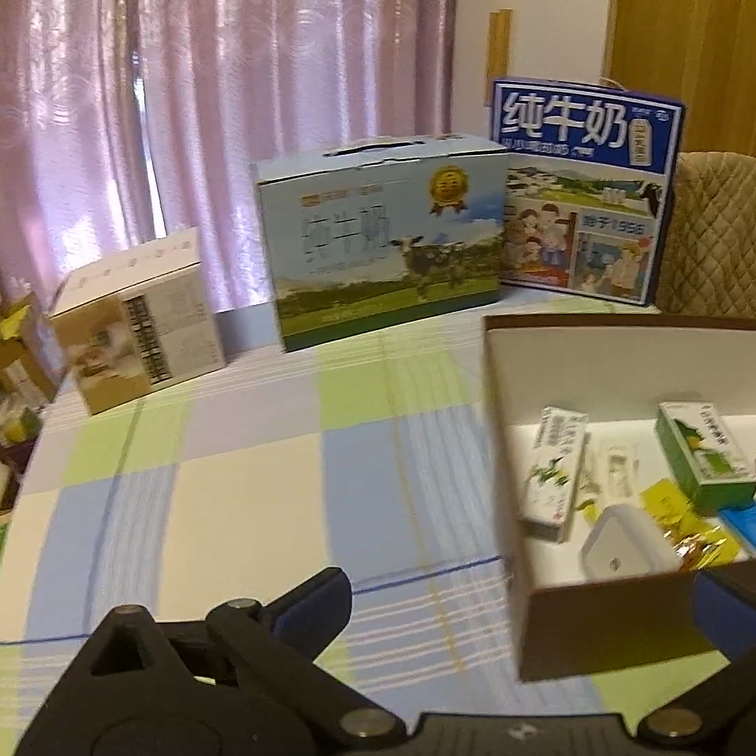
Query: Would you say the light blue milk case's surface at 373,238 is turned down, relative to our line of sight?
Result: Yes
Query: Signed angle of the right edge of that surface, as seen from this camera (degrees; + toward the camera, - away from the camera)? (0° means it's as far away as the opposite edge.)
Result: -16
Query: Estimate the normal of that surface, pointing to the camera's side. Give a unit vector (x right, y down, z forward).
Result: (0.29, 0.54, -0.79)
